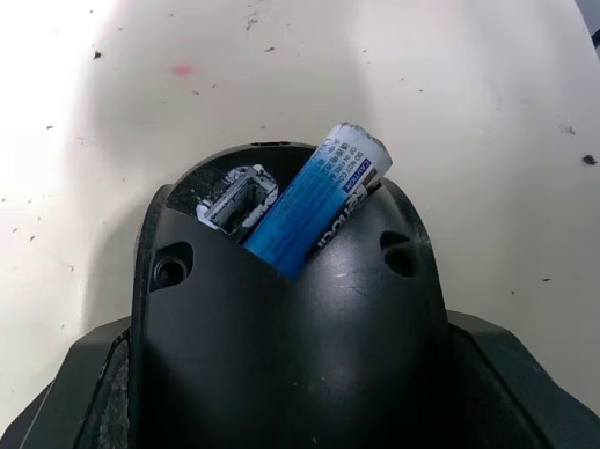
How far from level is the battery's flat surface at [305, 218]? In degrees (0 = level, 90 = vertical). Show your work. Normal (right, down, forward): [0.18, -0.42, -0.89]
Up: [0.10, -0.47, -0.88]
Result: 5 degrees
